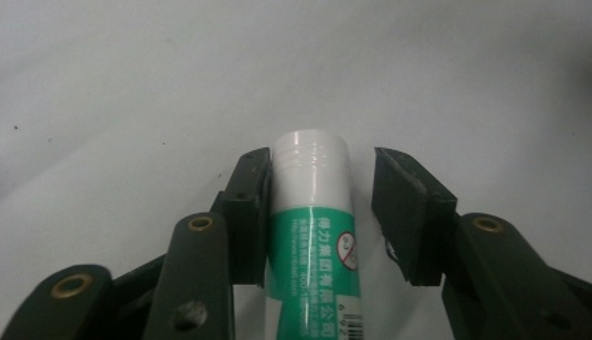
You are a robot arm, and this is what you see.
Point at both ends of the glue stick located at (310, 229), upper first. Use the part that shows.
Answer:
(308, 130) and (313, 339)
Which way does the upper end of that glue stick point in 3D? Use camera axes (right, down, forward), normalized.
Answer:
(0.00, -0.86, 0.51)
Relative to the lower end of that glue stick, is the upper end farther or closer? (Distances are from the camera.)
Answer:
Farther.
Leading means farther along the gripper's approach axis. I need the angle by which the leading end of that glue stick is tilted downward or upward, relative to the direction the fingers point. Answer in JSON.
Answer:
{"direction": "up", "degrees": 42}
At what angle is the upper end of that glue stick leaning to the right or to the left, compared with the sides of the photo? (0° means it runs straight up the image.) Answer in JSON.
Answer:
{"direction": "left", "degrees": 2}
